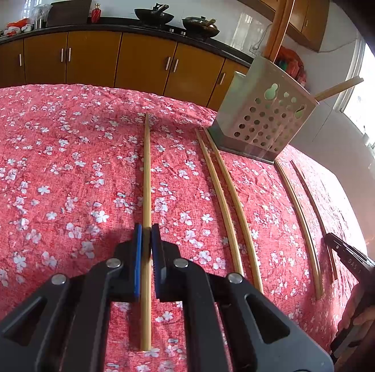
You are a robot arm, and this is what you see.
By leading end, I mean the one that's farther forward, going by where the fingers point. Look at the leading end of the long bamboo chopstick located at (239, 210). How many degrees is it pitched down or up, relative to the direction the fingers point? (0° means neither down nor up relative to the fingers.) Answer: up by 36 deg
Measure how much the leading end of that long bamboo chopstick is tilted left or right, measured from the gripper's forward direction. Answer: left by 2 deg
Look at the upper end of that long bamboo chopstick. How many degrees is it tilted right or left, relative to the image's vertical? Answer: left by 18 deg
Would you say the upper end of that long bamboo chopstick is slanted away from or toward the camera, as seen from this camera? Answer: away
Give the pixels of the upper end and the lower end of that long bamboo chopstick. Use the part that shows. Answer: (205, 129) and (260, 294)
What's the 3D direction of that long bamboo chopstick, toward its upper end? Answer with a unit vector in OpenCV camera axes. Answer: x=-0.18, y=-0.78, z=0.60
